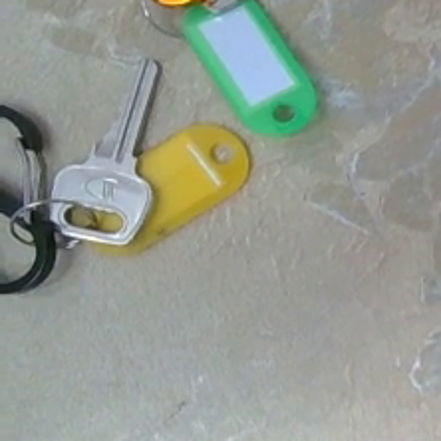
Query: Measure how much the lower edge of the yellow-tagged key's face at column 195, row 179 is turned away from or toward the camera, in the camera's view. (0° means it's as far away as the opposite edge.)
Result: toward by 8 degrees
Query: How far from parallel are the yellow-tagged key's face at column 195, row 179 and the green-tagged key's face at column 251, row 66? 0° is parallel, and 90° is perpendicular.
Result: 11 degrees
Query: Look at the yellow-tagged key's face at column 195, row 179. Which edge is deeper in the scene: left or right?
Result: left
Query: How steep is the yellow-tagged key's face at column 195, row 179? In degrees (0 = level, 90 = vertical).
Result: 2 degrees
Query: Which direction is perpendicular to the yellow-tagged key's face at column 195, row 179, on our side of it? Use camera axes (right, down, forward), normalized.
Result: x=-0.20, y=-0.10, z=-0.98
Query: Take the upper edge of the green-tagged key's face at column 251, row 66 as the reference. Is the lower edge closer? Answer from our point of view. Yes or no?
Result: yes
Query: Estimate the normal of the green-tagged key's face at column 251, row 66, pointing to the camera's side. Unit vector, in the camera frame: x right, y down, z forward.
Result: x=-0.29, y=-0.26, z=-0.92
